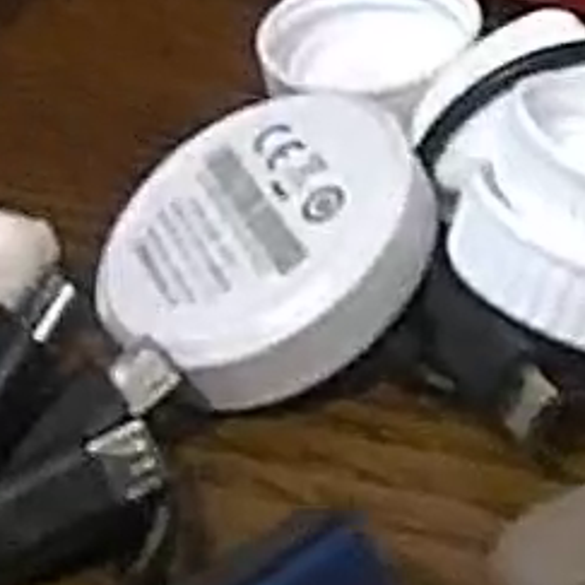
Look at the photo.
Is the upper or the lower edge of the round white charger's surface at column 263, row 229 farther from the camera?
Upper

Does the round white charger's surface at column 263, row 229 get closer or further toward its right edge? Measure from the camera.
Closer

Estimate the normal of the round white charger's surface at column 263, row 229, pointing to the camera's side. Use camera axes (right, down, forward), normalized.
[-0.44, -0.63, -0.64]

